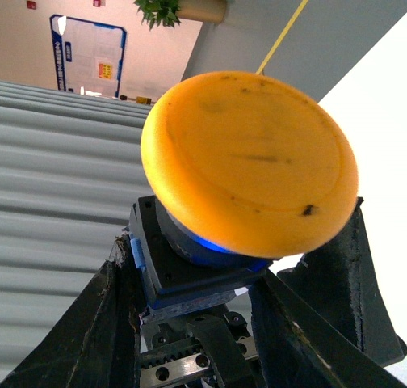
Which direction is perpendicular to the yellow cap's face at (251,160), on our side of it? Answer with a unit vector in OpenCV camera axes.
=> x=0.27, y=-0.35, z=-0.90
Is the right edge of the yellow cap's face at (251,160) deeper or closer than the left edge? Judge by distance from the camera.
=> Deeper
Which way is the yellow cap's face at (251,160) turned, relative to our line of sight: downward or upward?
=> Up
